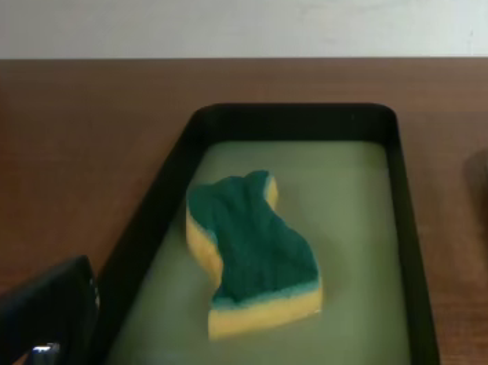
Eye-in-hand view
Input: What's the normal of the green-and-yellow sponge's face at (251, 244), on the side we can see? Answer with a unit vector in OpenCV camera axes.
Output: [-0.11, -0.77, -0.62]
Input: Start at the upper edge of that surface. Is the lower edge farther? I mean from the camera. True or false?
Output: false
